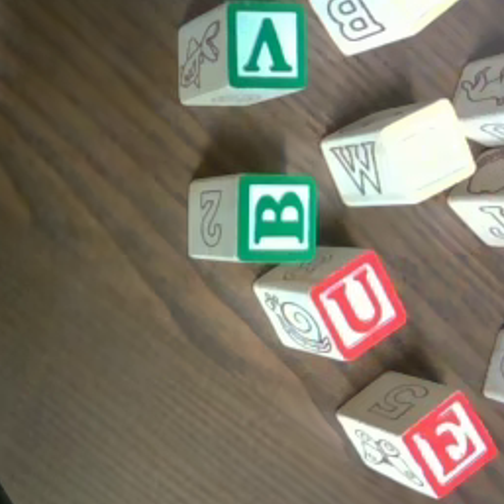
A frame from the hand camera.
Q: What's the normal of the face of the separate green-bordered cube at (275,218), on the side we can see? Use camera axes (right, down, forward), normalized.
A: [0.57, 0.03, -0.82]
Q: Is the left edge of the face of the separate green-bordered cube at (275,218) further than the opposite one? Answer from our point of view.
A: No.
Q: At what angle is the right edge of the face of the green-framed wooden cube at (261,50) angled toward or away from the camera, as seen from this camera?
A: Away by 36 degrees.
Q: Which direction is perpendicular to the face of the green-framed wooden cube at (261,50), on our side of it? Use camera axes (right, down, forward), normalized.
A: [0.57, 0.04, -0.82]
